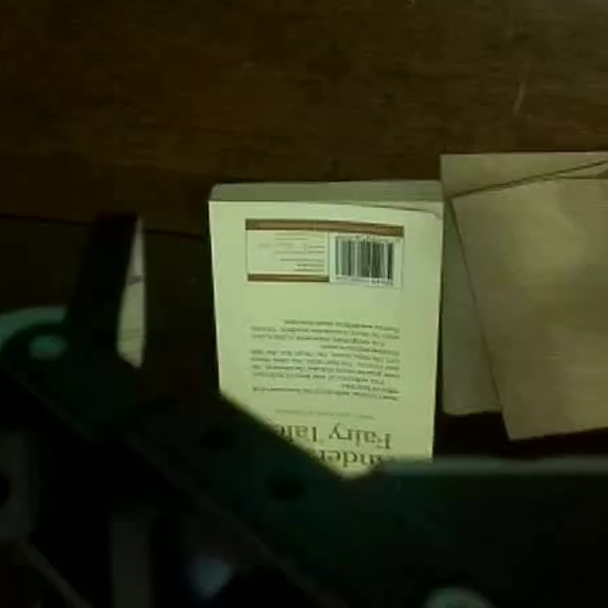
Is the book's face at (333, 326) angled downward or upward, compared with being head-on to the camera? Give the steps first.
Normal (right, down, forward): (-0.09, 0.53, -0.85)
Result: Down.
